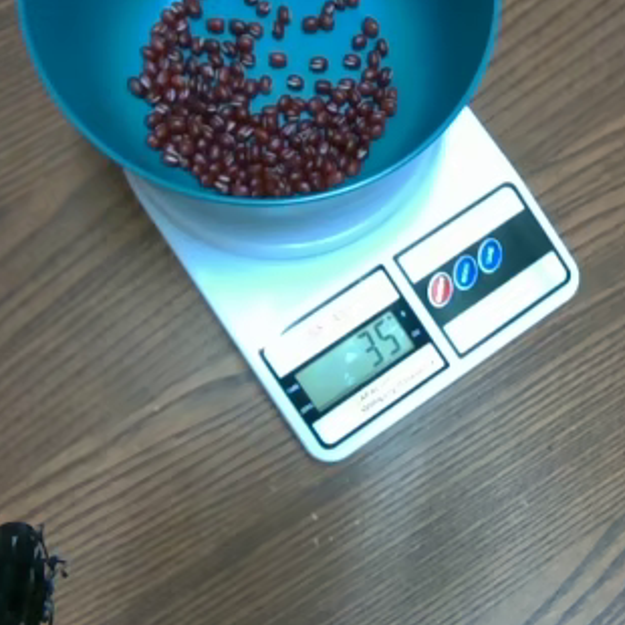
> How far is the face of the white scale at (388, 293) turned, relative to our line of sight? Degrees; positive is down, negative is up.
-7
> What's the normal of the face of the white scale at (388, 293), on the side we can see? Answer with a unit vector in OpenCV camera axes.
(0.04, -0.09, -0.99)
